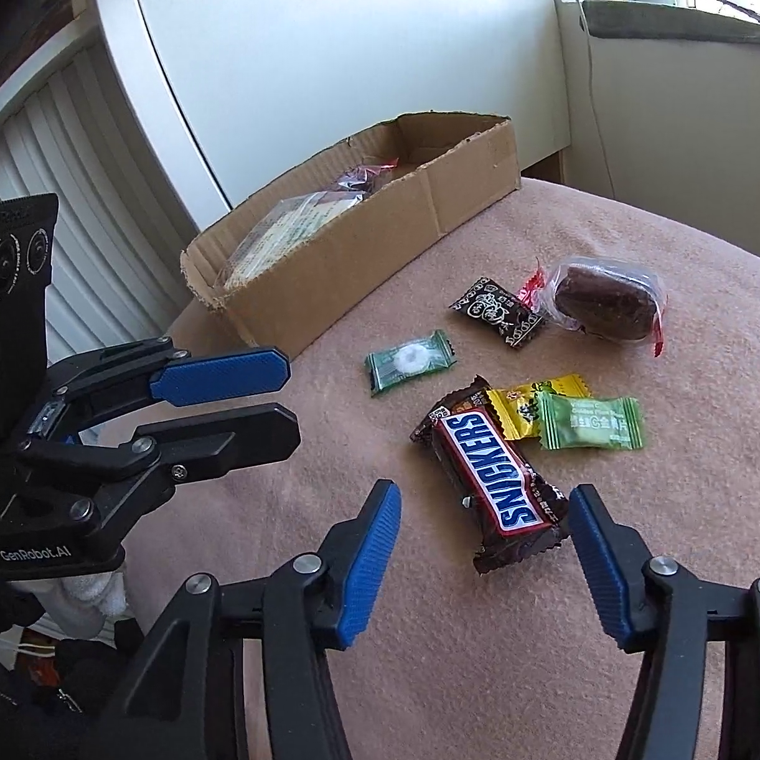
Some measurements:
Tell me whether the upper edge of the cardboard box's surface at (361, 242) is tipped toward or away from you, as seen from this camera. toward
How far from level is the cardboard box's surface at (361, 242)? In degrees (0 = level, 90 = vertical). 86°
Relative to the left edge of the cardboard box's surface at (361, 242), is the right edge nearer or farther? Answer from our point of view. farther
